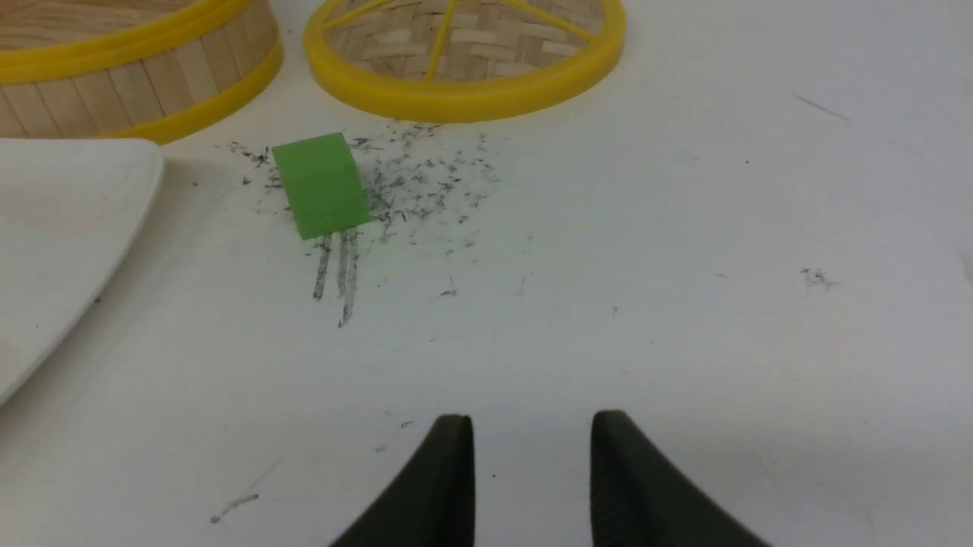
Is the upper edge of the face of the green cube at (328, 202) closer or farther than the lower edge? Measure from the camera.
closer

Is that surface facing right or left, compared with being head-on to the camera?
right

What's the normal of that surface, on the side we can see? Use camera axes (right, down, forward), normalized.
x=0.31, y=0.58, z=-0.75

